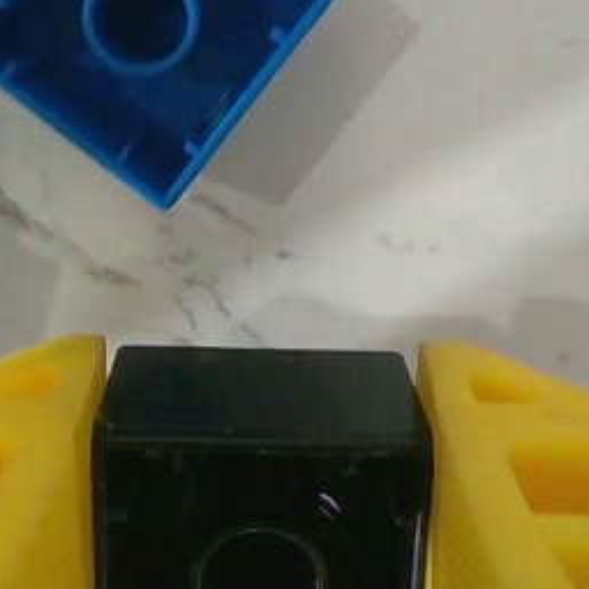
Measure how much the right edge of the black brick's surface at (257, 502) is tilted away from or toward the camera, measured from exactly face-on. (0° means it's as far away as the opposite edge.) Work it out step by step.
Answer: Normal (right, down, forward): [0.10, 0.34, -0.94]
Result: 4° away
